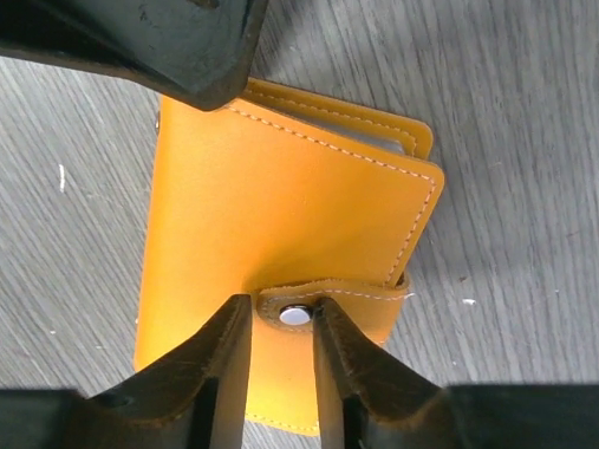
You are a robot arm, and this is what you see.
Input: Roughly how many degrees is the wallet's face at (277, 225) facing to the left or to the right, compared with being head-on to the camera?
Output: to the left by 10°
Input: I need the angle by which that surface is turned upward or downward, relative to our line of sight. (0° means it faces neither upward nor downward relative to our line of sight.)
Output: downward by 26°
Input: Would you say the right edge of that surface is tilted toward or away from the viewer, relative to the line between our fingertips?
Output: toward the viewer
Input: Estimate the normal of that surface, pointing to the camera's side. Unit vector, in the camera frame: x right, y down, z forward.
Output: (-0.12, 0.42, -0.90)
